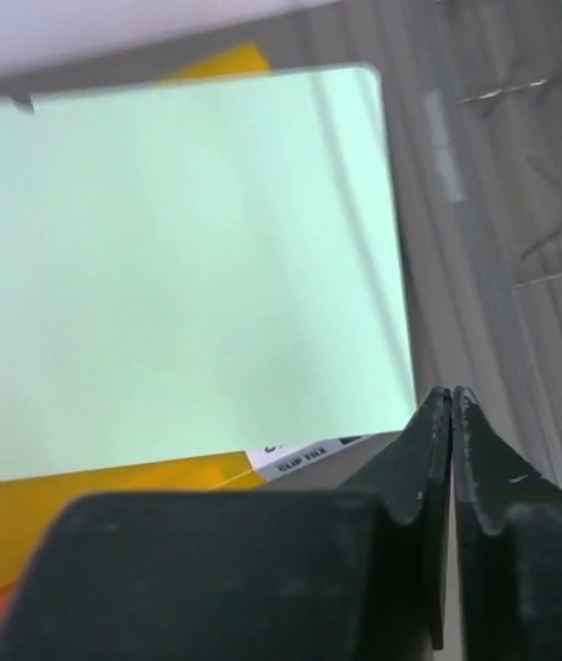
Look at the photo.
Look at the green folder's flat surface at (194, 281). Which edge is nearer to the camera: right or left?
The right edge.

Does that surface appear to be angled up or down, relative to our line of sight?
Up.

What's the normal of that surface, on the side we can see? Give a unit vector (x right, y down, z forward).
[-0.27, -0.13, -0.96]

